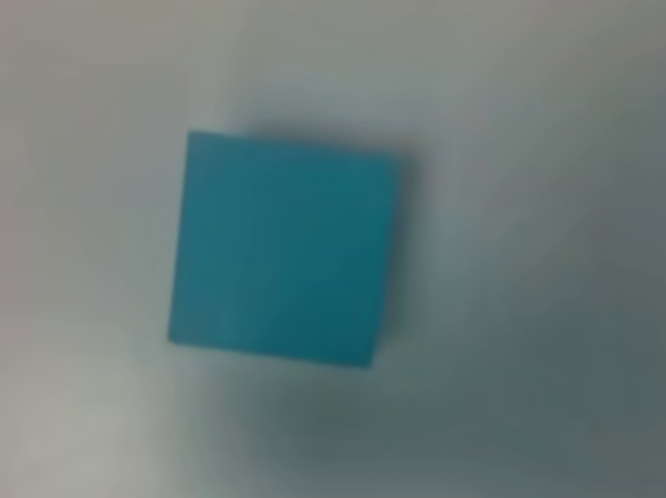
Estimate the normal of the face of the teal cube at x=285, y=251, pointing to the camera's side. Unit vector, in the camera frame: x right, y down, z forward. (0.01, -0.06, -1.00)
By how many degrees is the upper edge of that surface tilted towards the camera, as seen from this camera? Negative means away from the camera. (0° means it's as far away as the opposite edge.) -3
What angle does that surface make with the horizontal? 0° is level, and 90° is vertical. 1°
